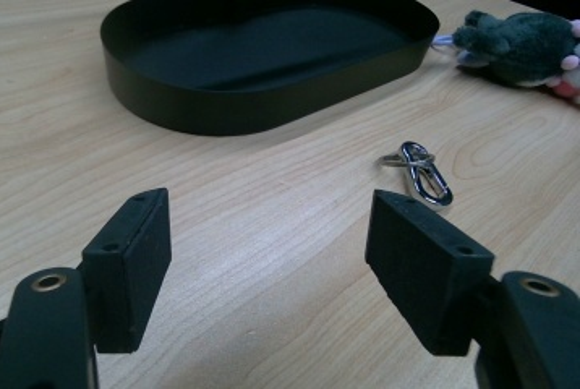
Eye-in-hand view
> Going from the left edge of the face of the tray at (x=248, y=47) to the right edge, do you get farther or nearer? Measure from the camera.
farther
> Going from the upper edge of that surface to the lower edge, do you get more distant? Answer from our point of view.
no
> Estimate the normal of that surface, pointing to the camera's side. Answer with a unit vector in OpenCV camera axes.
x=0.22, y=-0.66, z=-0.72
